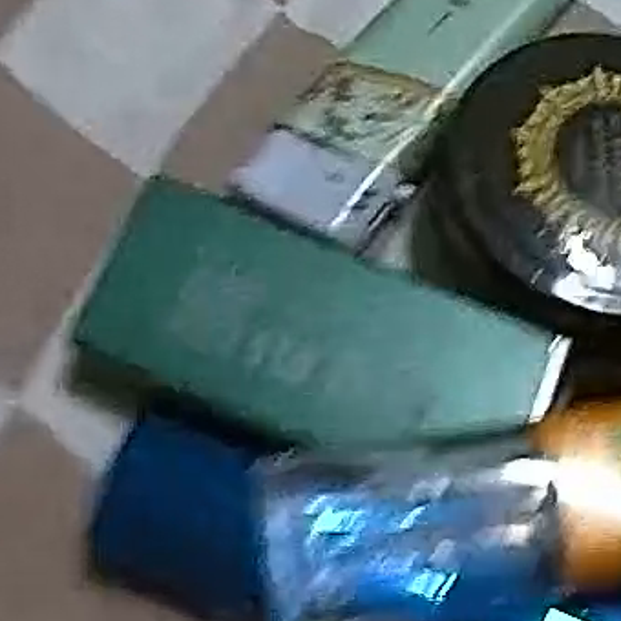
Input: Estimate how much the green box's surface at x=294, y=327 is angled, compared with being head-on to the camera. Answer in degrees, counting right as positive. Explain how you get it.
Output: Normal (right, down, forward): [-0.11, -0.38, -0.92]
Result: -8
